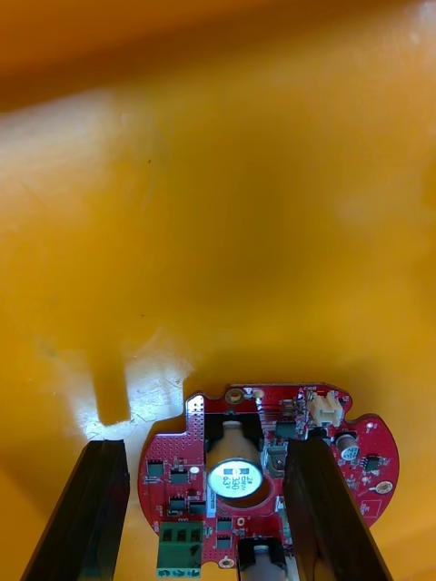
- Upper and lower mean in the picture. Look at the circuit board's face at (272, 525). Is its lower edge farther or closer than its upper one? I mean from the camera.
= farther
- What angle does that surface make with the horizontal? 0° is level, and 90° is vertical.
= 8 deg
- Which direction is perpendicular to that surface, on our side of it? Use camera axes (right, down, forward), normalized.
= [0.05, 0.41, -0.91]
